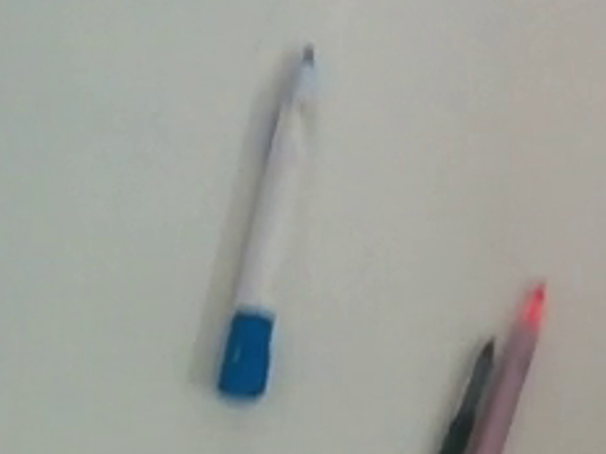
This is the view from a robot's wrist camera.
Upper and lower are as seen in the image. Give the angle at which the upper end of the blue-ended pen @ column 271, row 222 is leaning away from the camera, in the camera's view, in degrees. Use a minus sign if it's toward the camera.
33
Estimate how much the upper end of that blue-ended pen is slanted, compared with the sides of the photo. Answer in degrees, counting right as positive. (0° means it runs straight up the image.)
11
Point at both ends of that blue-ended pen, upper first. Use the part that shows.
column 307, row 47 and column 236, row 398
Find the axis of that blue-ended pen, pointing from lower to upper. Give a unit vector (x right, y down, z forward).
x=0.15, y=-0.83, z=0.54
